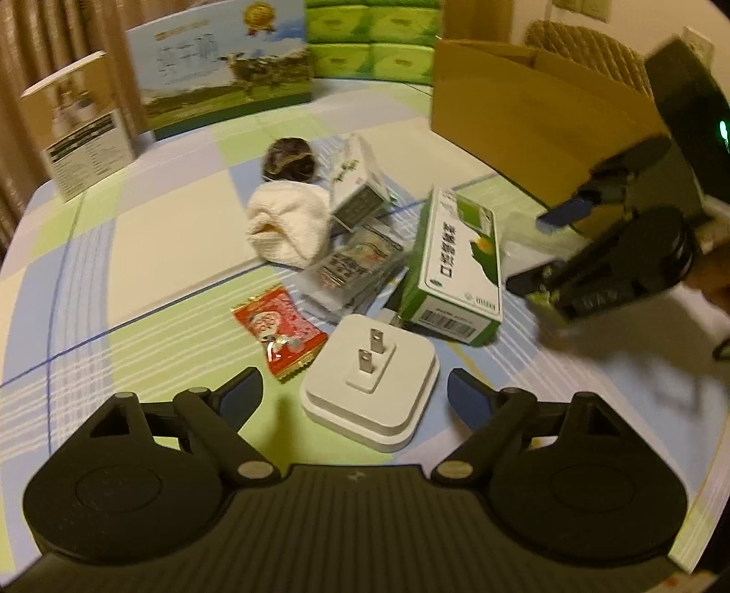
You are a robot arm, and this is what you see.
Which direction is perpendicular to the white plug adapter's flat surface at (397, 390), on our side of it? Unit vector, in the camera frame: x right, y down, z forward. (0.06, -0.62, -0.78)
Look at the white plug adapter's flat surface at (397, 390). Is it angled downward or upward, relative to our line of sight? Upward.
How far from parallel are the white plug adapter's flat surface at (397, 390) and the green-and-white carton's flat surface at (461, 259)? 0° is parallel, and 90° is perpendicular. 14 deg.
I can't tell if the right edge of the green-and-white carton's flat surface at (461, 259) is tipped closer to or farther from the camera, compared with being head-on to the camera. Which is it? Farther from the camera.
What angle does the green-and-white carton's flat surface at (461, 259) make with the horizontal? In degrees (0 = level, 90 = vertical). 17 deg.
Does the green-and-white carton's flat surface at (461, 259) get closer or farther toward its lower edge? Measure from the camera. Closer.
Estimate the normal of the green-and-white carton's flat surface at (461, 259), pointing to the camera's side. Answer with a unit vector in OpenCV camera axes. (0.28, -0.57, -0.77)
